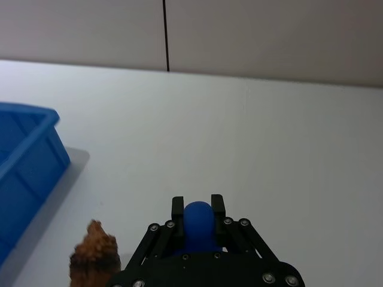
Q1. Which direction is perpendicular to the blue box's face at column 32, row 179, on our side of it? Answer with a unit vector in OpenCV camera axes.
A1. [0.99, 0.16, -0.04]

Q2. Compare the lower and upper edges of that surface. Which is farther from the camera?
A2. lower

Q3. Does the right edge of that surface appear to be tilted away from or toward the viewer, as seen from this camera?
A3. away

